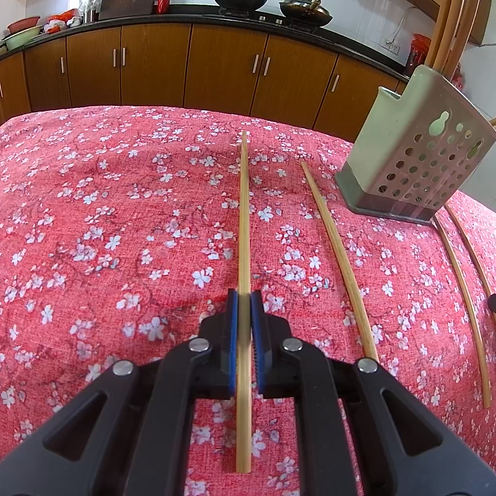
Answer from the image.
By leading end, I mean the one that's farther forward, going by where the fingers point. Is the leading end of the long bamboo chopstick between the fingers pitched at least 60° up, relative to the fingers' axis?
no
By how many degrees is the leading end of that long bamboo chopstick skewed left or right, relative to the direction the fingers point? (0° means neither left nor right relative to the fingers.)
1° right
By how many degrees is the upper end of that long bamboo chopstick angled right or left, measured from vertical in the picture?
0°
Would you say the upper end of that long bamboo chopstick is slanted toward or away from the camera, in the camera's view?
away
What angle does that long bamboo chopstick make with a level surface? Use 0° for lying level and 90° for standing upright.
0°
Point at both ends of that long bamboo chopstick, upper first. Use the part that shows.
(244, 131) and (242, 473)
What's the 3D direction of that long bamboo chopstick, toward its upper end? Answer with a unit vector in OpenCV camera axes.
[-0.01, -0.81, 0.59]
